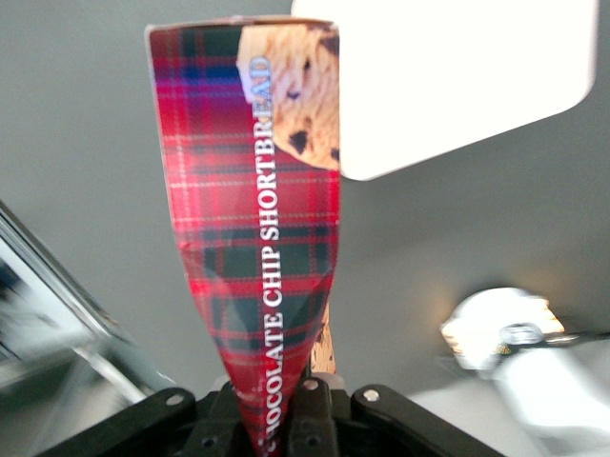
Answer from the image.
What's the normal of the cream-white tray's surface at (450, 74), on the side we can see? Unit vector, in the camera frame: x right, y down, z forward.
[0.07, 0.43, -0.90]
